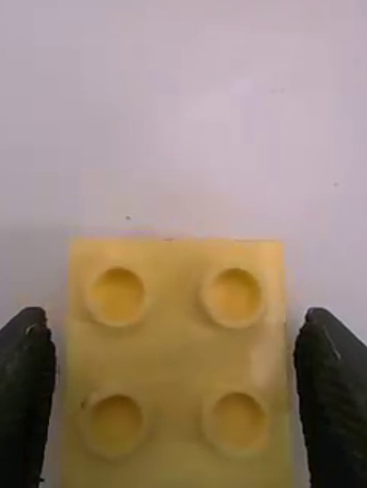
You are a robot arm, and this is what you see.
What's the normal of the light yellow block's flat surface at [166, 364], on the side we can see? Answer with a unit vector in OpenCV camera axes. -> [0.02, 0.00, -1.00]
